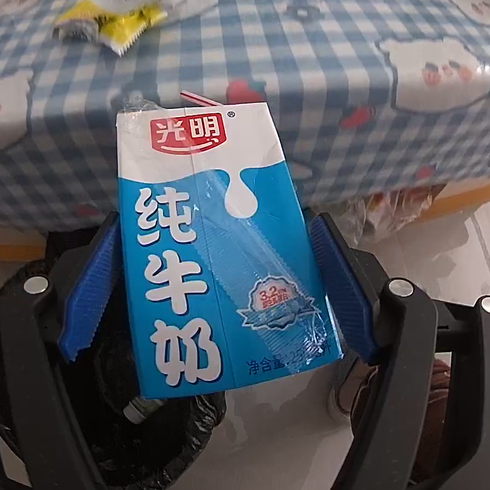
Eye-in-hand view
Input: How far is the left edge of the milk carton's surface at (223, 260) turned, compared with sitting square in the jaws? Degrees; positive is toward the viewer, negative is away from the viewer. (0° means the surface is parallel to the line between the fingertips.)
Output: 5
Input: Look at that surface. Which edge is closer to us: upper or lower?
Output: Lower.
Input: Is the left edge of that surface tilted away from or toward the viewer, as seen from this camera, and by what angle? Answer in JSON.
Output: {"direction": "toward", "degrees": 6}
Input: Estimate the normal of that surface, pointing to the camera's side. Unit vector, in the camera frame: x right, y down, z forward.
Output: (0.15, -0.31, -0.94)
